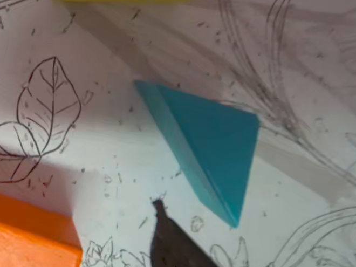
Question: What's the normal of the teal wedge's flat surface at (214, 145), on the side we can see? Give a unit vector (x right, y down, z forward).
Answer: (0.36, 0.15, -0.92)

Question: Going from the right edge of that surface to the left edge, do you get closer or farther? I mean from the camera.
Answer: closer

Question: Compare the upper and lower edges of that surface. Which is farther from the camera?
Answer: the lower edge

